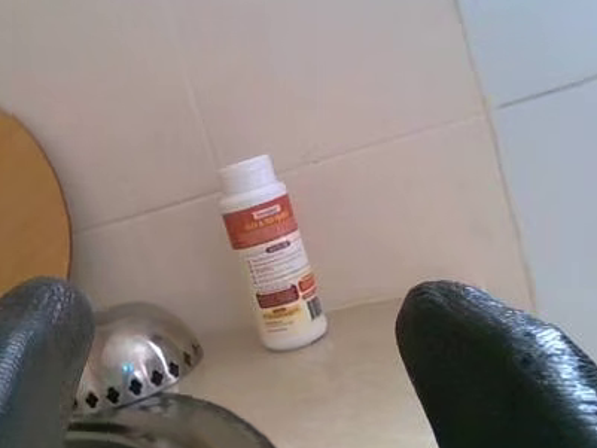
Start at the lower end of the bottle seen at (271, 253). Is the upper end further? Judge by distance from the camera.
Nope.
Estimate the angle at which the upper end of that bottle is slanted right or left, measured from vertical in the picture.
19 deg left.
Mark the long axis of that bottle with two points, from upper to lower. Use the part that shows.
(238, 161) and (304, 346)
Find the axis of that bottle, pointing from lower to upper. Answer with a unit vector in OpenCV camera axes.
x=-0.32, y=-0.94, z=-0.11
